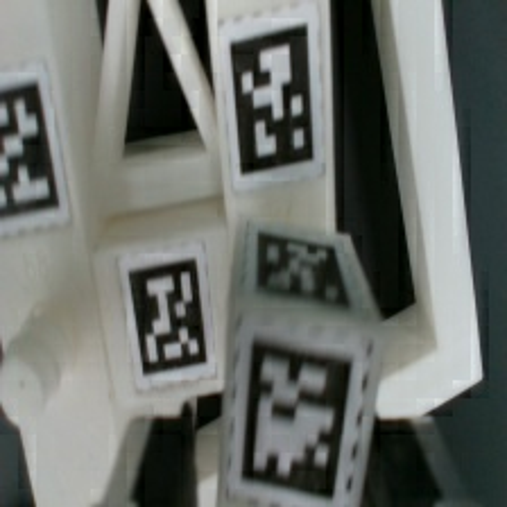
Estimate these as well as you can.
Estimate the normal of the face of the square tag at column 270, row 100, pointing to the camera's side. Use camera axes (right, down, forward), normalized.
x=-0.02, y=0.35, z=-0.94
